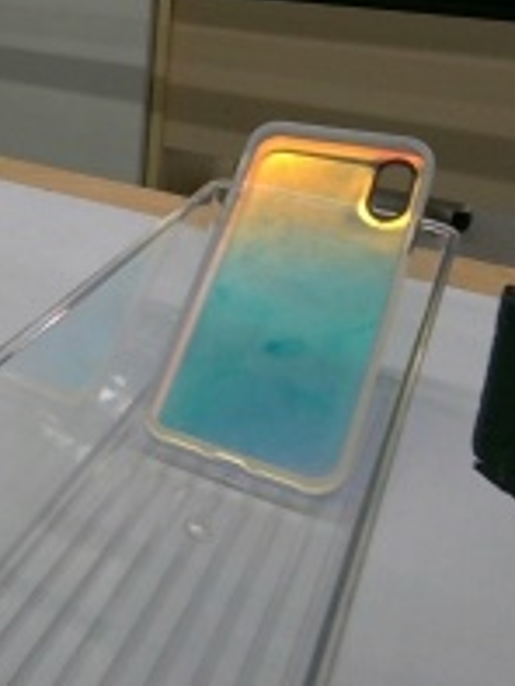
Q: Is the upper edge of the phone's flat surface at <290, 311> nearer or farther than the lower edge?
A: farther
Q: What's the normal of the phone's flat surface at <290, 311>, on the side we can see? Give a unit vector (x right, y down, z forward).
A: (-0.06, -0.36, -0.93)
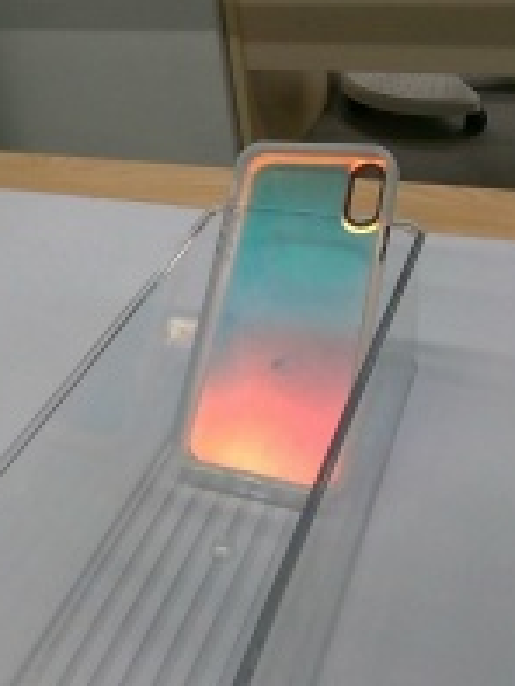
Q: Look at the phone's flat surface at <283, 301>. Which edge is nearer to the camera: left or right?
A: right
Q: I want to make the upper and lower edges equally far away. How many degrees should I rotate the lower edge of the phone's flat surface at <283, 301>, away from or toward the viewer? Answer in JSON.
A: {"turn": "away", "degrees": 16}
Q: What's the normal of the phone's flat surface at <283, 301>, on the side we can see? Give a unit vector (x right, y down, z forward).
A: (-0.30, -0.21, -0.93)
